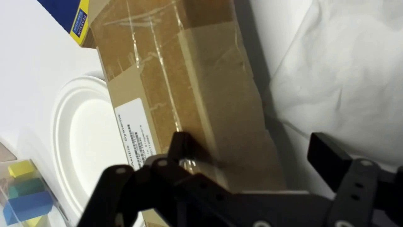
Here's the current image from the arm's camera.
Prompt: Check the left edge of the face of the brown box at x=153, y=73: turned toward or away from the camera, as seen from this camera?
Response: Away from the camera

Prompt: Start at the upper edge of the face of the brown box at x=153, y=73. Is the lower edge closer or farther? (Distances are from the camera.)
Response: Farther

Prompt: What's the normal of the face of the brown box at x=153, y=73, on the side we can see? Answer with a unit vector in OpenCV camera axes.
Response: x=-0.67, y=0.20, z=-0.71

